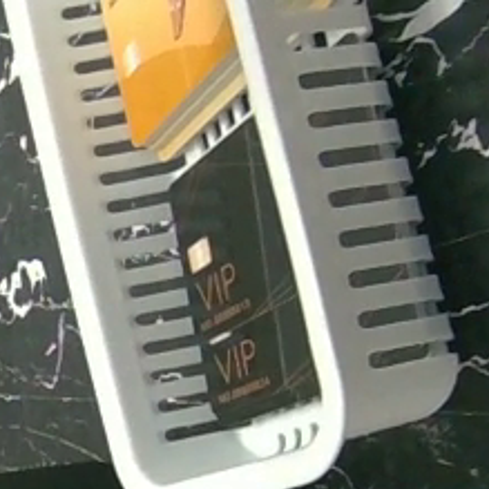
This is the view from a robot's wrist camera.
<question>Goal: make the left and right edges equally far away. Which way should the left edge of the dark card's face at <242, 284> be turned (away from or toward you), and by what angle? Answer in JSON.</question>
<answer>{"turn": "toward", "degrees": 55}</answer>
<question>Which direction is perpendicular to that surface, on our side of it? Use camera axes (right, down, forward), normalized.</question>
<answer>[-0.82, 0.04, -0.57]</answer>
